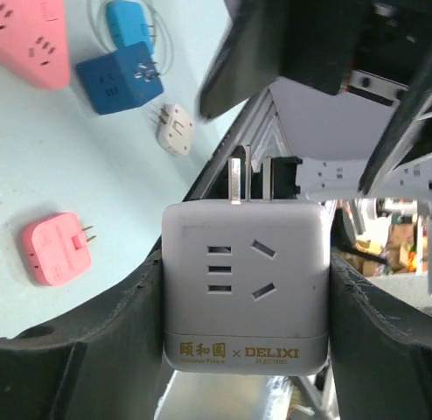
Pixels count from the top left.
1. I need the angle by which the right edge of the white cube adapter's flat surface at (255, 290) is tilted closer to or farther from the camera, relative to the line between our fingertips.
2° closer
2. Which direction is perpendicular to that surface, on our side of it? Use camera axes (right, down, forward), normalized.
(-0.13, 0.03, -0.99)
